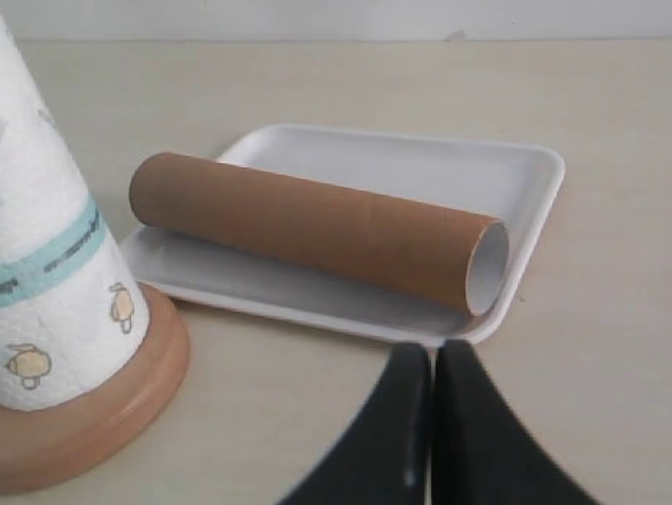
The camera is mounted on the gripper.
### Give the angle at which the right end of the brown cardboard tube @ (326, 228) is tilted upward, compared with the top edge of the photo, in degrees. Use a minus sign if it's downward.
-13

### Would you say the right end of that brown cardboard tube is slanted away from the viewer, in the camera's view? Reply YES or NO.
NO

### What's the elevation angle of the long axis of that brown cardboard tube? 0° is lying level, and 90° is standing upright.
0 deg.

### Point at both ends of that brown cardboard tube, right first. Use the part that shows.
(504, 271) and (131, 182)

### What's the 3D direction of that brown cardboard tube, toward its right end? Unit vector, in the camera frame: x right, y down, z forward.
(0.80, 0.21, -0.56)

